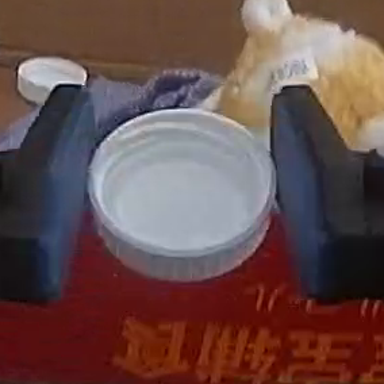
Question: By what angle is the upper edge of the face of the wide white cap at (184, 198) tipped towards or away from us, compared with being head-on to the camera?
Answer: away by 27 deg

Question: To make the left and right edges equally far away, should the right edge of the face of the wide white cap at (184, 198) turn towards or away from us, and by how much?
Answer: turn it towards us by 2 deg

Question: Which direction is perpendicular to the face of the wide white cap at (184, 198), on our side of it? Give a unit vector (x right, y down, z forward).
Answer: (0.04, -0.46, -0.89)

